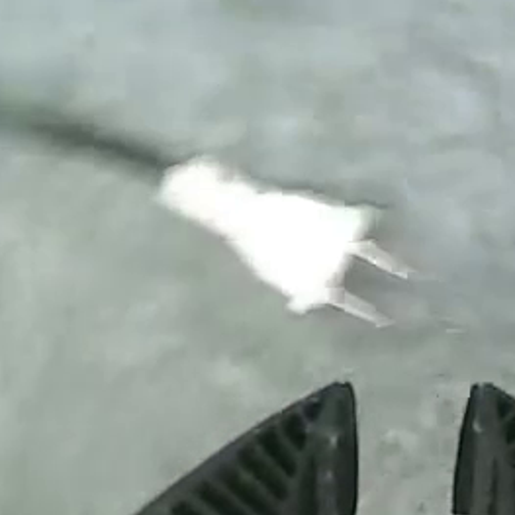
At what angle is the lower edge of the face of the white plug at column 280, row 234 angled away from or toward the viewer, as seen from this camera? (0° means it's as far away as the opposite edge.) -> 16° away from the viewer.
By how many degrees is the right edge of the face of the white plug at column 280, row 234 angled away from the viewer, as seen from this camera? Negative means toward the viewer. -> -2
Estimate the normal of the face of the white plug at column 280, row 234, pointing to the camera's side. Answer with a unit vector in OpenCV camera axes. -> (-0.06, 0.29, -0.95)
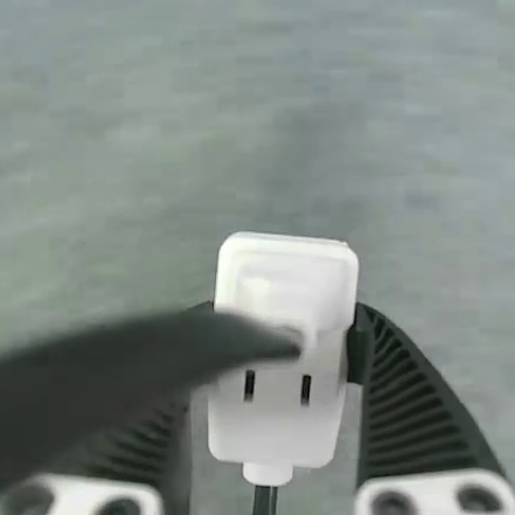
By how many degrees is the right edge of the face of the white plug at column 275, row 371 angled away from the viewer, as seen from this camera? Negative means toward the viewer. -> -7
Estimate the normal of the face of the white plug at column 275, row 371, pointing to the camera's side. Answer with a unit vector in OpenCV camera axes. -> (-0.14, 0.23, -0.96)
